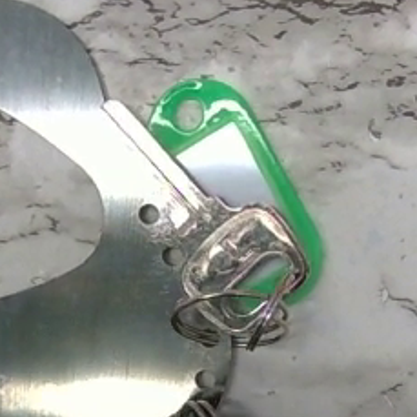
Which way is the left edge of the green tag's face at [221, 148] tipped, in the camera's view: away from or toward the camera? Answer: away from the camera
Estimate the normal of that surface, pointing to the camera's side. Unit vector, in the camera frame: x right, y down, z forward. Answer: [-0.24, 0.00, -0.97]
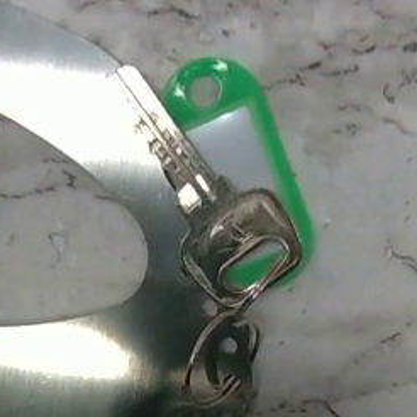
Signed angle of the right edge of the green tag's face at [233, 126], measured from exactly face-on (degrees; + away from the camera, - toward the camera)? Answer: -4
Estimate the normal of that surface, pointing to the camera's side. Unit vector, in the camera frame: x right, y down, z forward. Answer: [-0.10, 0.08, -0.99]
